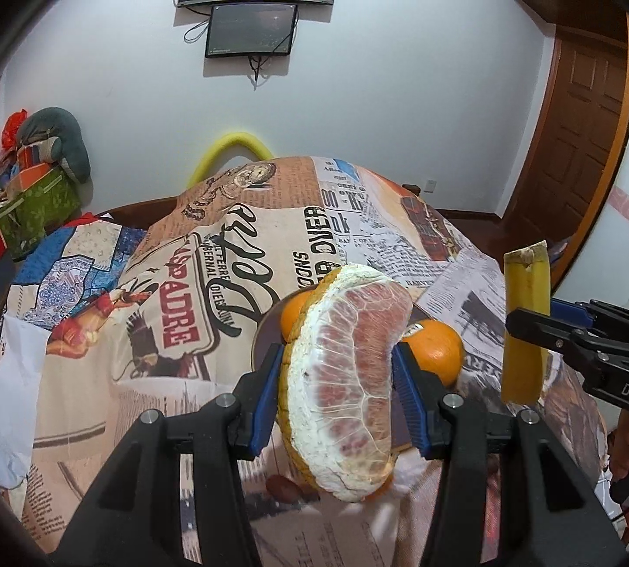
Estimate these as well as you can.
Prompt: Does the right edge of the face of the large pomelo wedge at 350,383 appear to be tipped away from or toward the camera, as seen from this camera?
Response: Away

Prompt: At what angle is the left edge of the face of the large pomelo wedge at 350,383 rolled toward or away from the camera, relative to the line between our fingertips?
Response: Toward by 30 degrees

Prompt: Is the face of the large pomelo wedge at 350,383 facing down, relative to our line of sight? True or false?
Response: False

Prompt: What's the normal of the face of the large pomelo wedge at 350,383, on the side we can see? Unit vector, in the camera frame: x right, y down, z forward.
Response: (0.43, -0.48, -0.77)

